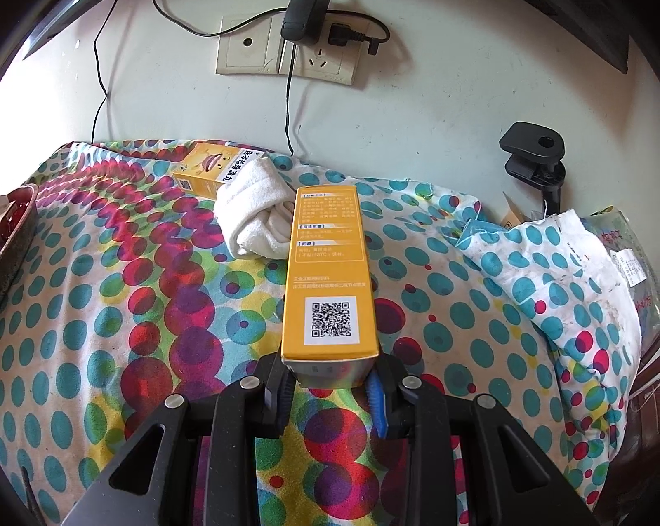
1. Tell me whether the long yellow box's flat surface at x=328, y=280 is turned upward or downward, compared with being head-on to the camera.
Up
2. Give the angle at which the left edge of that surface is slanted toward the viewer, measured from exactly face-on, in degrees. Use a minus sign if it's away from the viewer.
-2
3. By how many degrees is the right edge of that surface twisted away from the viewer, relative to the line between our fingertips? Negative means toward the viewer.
-2
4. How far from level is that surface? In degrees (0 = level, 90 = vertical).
14°
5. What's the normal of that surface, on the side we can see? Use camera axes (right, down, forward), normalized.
x=-0.03, y=-0.59, z=-0.80
